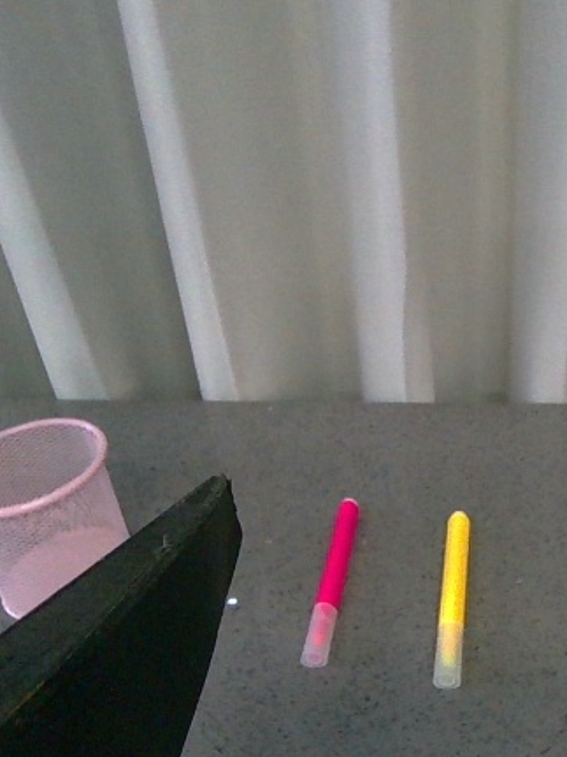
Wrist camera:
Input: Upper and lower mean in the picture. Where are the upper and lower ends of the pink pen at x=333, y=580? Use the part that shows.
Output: x=352, y=499 and x=313, y=667
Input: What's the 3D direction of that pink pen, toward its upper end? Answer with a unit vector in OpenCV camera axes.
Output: x=0.24, y=-0.56, z=0.79
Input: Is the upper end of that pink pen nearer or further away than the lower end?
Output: Further away
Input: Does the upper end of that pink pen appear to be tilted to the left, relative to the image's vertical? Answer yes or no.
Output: No
